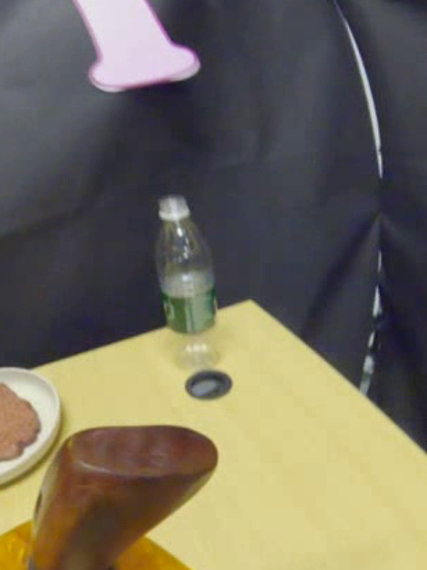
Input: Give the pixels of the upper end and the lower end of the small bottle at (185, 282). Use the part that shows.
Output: (171, 195) and (195, 369)
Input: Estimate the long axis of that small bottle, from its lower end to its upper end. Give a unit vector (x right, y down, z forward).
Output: x=-0.09, y=-0.95, z=-0.29
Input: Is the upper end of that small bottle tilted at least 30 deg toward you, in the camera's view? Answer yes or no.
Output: no
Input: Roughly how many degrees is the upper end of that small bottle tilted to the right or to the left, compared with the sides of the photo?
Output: to the left by 8 deg
